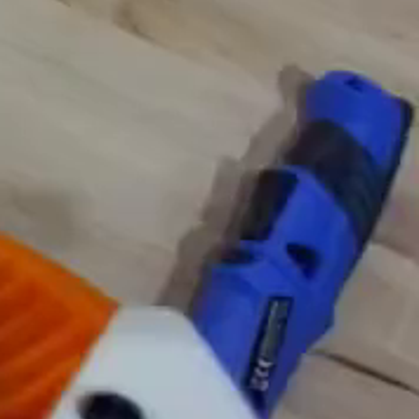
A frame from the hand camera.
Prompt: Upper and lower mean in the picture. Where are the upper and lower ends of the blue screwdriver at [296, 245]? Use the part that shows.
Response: [380, 80] and [218, 399]

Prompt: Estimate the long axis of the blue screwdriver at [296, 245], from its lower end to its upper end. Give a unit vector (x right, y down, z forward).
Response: x=0.39, y=-0.87, z=0.31

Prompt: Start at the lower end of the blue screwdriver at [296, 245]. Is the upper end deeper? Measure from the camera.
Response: Yes.

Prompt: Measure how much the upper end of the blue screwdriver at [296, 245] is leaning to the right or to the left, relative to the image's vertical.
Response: 27° right.

